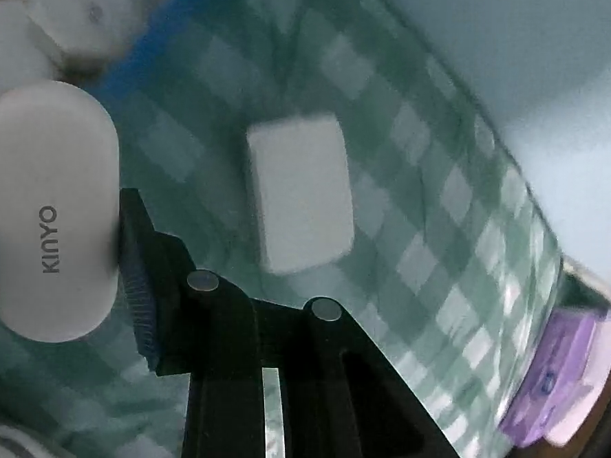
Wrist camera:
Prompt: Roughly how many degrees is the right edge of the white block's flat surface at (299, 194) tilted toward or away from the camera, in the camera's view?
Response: 23° away from the camera

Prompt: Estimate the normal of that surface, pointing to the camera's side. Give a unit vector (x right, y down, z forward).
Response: x=0.40, y=0.17, z=-0.90

